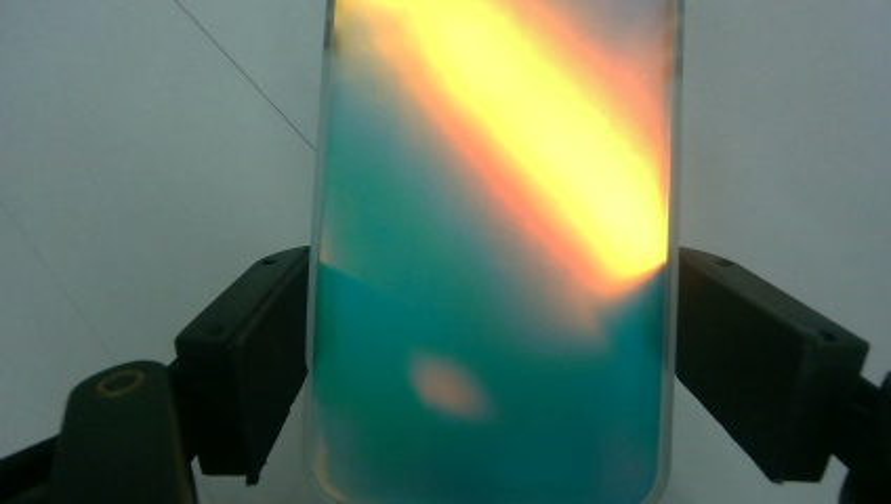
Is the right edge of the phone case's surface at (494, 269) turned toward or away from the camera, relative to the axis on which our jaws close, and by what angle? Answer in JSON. {"direction": "toward", "degrees": 2}
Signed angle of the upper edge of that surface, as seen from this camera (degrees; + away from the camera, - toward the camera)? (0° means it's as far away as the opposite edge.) 0
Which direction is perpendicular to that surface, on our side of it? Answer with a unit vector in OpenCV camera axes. (-0.02, -0.04, -1.00)
